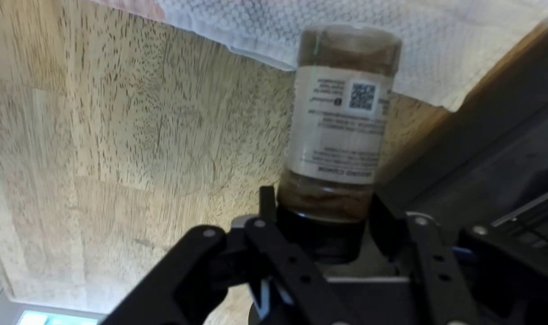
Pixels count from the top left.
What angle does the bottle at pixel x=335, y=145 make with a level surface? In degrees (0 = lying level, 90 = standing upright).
33°
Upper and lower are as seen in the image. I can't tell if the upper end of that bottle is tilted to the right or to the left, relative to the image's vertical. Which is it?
right
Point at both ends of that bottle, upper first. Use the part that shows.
x=355, y=25 and x=315, y=256
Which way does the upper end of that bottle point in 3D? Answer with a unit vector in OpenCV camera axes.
[0.14, -0.98, -0.14]
